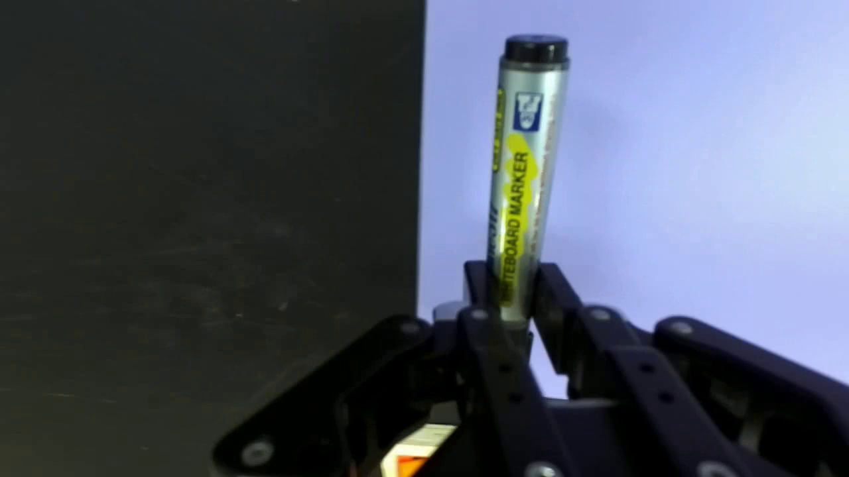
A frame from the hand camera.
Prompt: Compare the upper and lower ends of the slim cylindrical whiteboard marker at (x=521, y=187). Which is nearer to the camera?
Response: upper

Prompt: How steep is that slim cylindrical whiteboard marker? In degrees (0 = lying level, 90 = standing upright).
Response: 4 deg

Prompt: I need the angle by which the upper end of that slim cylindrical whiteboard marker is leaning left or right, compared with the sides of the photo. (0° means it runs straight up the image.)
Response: right by 6 deg

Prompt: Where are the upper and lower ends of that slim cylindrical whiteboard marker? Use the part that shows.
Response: (x=538, y=36) and (x=505, y=328)

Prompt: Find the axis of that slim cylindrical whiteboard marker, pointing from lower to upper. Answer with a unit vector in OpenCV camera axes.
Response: [0.00, -0.86, -0.50]

